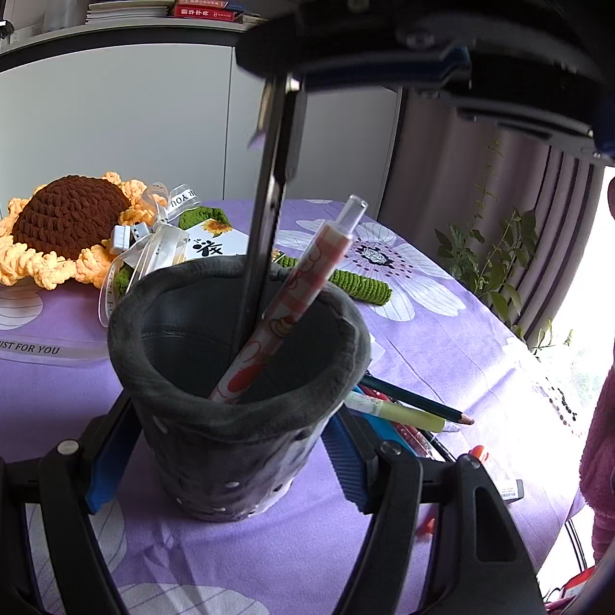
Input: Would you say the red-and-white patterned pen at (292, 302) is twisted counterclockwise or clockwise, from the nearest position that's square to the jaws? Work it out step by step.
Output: Ends: lower (219, 404); upper (360, 198)
Axis, upper to lower (right, down, forward): x=-0.57, y=0.80, z=0.22
Fingers: x=-0.25, y=-0.24, z=0.94
Result: CW
